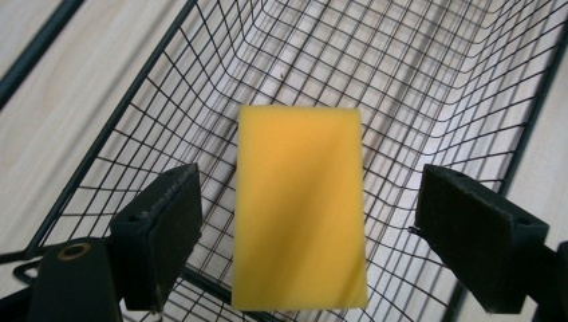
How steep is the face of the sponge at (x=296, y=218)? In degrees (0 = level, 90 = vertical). 1°
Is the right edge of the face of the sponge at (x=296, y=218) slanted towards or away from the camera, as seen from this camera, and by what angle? 5° away from the camera
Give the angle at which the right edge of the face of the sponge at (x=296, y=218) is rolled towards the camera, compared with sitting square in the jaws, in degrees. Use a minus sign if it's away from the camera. -3
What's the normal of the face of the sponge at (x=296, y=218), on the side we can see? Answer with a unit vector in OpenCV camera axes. x=0.04, y=-0.17, z=-0.99
